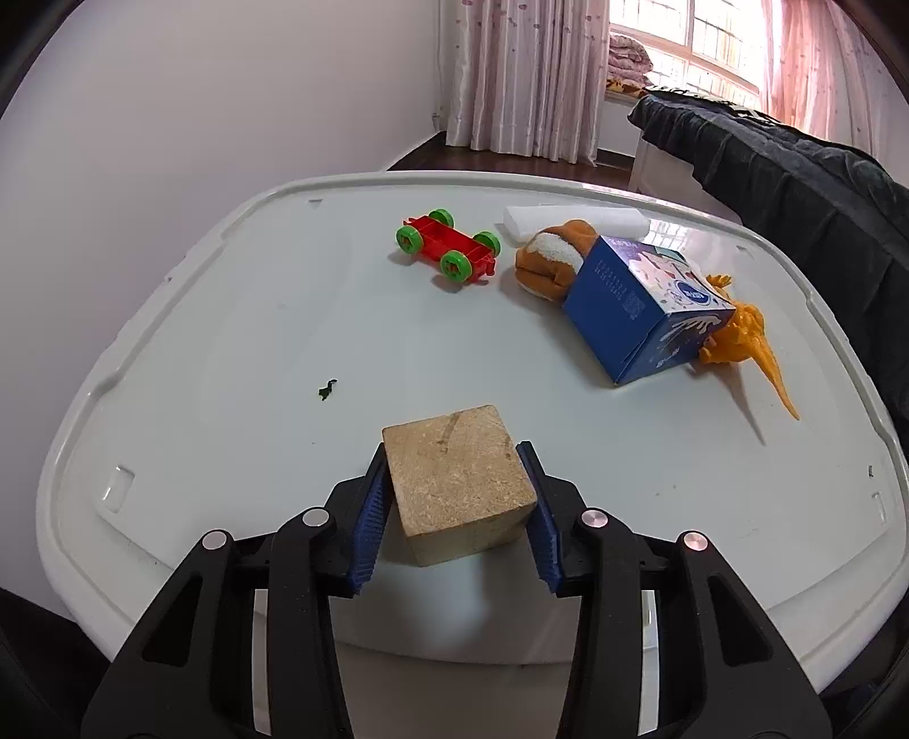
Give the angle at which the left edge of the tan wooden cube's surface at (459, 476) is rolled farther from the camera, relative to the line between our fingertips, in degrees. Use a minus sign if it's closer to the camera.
0
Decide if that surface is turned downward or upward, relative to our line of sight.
Up
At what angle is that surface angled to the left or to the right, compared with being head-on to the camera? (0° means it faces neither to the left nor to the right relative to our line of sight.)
Right by 1 deg
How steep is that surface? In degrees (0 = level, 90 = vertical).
4 deg
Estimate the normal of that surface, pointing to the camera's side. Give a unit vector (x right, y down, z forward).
[0.00, -0.71, -0.71]
